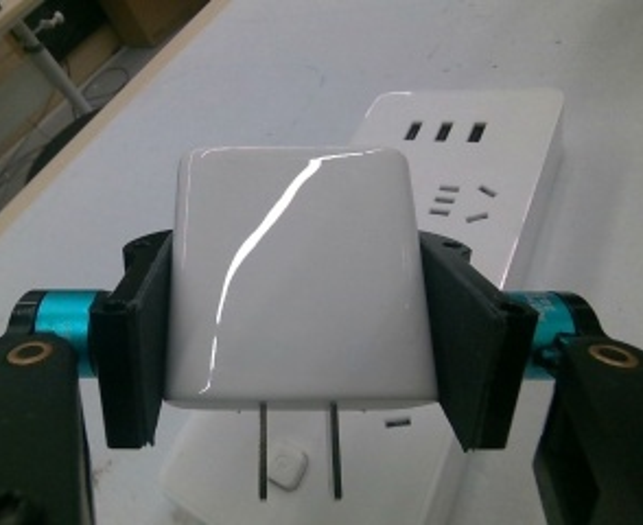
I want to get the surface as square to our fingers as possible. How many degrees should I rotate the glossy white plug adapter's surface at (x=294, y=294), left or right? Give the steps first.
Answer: Normal (right, down, forward): (0.10, -0.30, -0.95)
Fingers: (-0.14, -0.30, 0.94)
Result: turn it 3 degrees right
